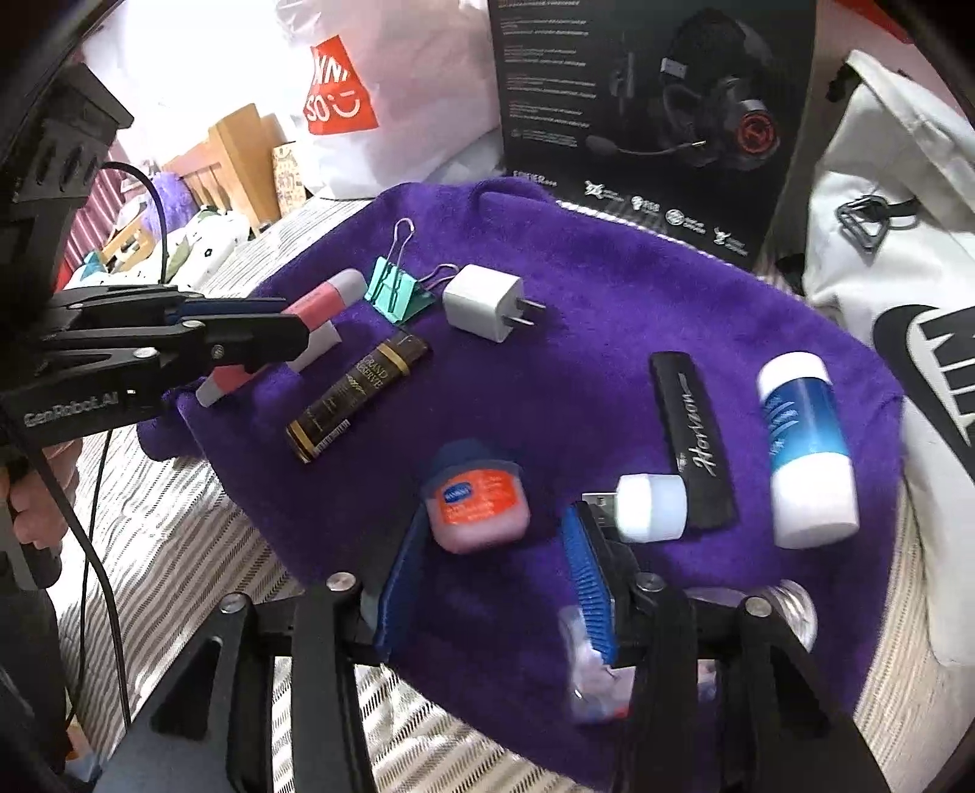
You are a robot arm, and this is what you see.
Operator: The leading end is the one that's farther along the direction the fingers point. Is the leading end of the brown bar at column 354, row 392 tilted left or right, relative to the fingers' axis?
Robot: right
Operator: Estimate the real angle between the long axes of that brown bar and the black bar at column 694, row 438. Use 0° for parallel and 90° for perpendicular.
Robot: 44 deg
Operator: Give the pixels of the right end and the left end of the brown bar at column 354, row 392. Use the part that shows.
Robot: column 417, row 335 and column 293, row 451
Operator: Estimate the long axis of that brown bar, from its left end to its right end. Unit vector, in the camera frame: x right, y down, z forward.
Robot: (0.66, -0.67, 0.35)
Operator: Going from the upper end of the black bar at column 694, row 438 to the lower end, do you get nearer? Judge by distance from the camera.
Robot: yes
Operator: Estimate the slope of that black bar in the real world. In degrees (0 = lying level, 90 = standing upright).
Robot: 2 deg
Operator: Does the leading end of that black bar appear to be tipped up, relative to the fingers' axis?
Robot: yes
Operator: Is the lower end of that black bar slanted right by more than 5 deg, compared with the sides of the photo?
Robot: yes
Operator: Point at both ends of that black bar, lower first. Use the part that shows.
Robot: column 719, row 529 and column 662, row 350
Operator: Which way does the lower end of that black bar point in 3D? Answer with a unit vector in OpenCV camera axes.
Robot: (0.04, 0.82, -0.58)
